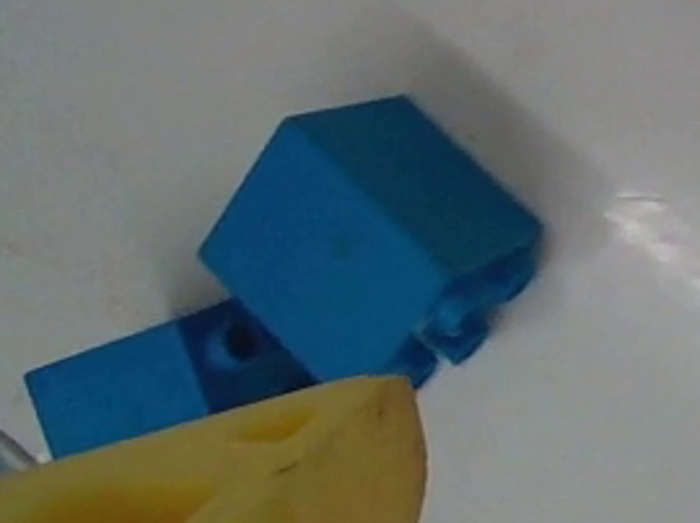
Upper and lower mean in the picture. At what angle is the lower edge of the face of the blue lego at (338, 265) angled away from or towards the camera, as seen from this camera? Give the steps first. Normal (right, down, forward): (-0.60, 0.24, -0.76)
Result: away by 18°
